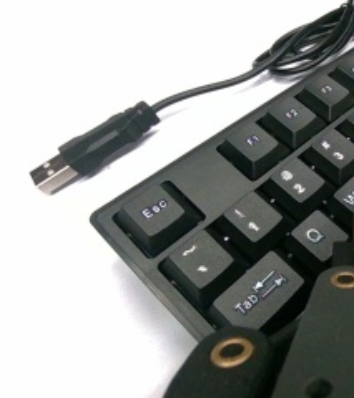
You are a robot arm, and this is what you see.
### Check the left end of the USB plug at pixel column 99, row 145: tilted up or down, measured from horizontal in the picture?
down

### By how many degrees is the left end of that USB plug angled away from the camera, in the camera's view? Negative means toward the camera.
0

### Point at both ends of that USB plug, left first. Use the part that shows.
column 37, row 186 and column 153, row 109

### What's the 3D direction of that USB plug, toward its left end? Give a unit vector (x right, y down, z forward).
(-0.75, 0.66, -0.04)

